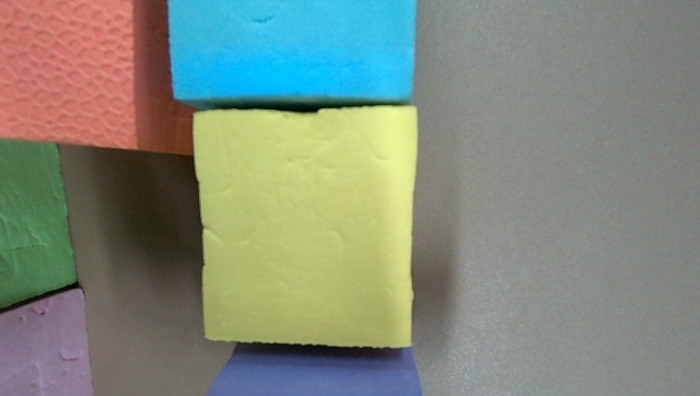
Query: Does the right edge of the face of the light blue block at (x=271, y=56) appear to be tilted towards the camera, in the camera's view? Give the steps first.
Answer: Normal (right, down, forward): [-0.11, 0.08, -0.99]
Result: yes
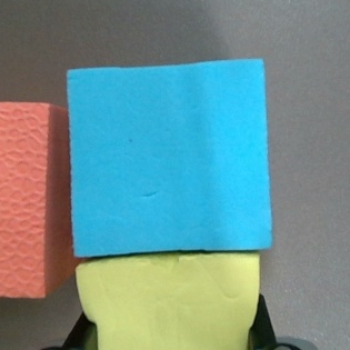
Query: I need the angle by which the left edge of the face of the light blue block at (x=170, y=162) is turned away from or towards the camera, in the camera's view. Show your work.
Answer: Normal (right, down, forward): [-0.08, 0.02, -1.00]
Result: away by 5°
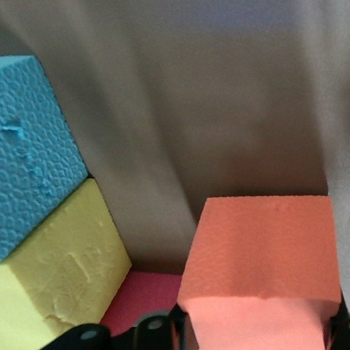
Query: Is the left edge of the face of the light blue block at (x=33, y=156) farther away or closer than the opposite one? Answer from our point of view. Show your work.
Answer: Normal (right, down, forward): [0.90, -0.02, -0.43]
Result: closer
